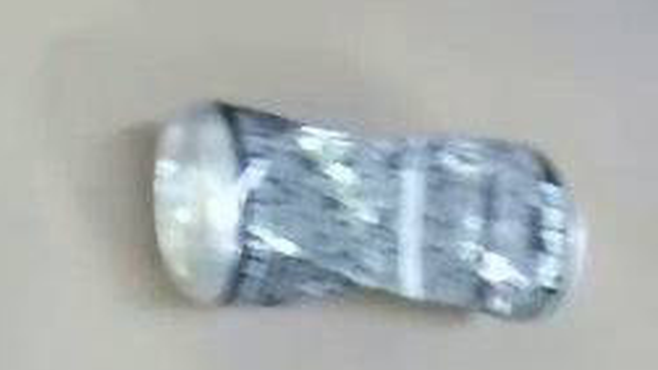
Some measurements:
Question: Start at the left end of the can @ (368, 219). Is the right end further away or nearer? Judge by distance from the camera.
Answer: further away

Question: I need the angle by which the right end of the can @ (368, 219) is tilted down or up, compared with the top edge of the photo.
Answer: 5 degrees down

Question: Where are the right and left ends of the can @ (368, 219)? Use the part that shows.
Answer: (580, 243) and (153, 209)

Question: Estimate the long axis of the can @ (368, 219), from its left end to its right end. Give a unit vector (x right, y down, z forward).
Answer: (0.88, 0.03, 0.48)

